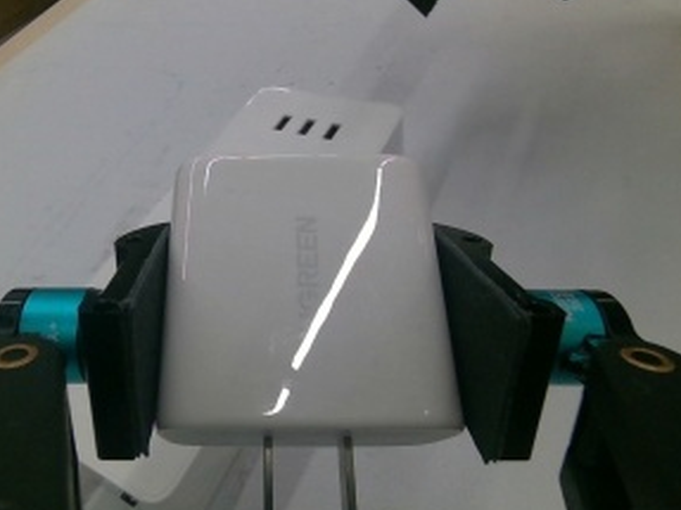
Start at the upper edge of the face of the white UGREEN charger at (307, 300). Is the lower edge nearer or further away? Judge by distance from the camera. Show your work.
Normal (right, down, forward): (0.10, -0.41, -0.91)
Result: nearer
